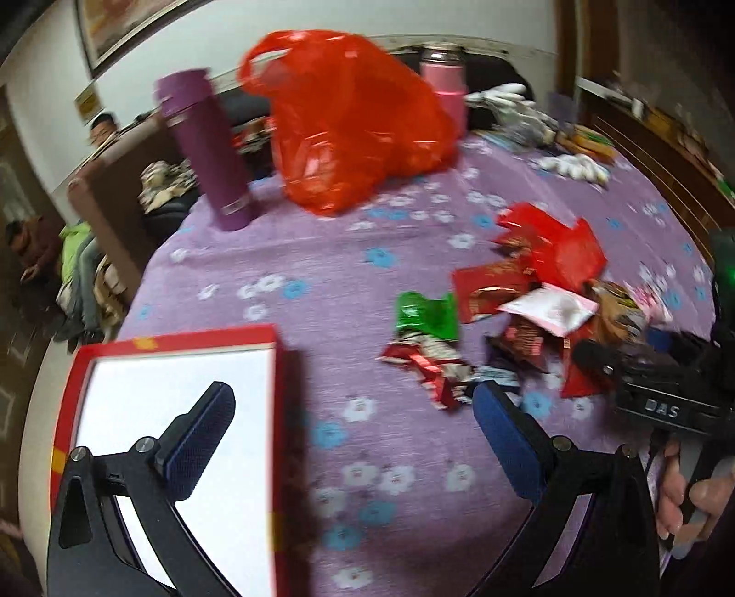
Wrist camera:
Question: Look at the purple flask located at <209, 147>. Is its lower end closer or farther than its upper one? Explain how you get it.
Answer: Ends: lower <245, 226>; upper <178, 69>
Axis, upper to lower (right, down, forward): [0.12, 0.62, 0.77]
Result: Farther.

